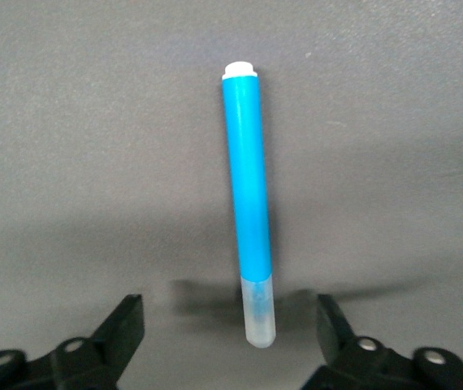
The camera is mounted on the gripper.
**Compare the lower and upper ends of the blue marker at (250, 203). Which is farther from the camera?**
lower

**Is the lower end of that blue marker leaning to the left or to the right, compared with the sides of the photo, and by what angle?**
5 degrees right

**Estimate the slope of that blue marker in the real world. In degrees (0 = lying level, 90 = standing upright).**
1 degree

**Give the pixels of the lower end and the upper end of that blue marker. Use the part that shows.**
(261, 347) and (239, 61)

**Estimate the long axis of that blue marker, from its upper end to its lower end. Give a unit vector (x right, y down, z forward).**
(0.09, 0.97, 0.21)

